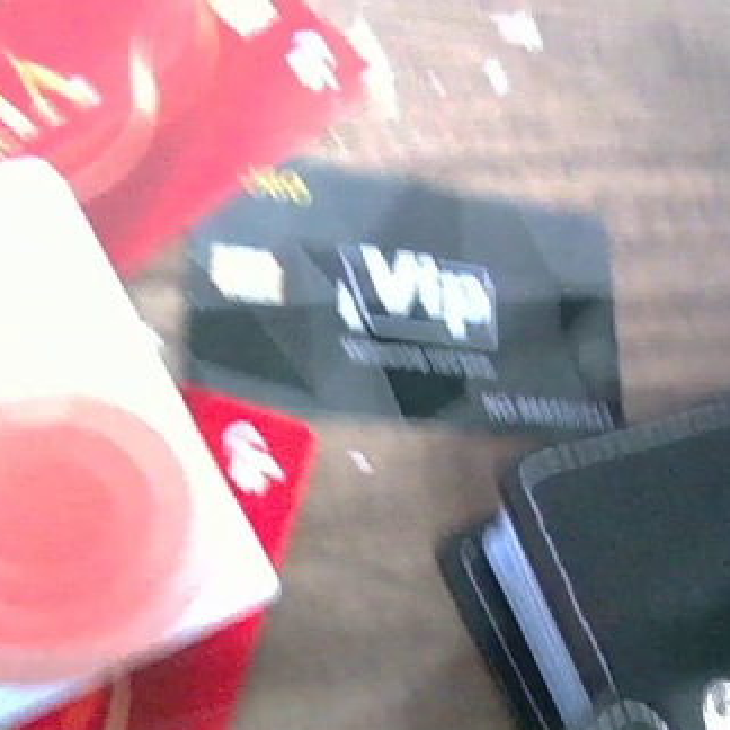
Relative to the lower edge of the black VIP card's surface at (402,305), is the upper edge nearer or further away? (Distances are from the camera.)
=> Further away
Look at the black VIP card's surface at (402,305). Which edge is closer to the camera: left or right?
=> Left
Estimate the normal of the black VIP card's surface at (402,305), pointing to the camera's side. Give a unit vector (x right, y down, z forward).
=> [0.19, -0.45, -0.87]
